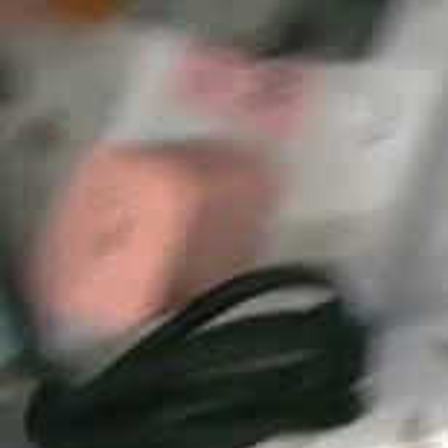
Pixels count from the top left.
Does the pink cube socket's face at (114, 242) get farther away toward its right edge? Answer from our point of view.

no

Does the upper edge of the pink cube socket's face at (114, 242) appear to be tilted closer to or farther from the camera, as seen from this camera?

closer

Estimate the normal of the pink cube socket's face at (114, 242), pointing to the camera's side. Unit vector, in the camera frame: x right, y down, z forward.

x=-0.47, y=0.13, z=-0.87

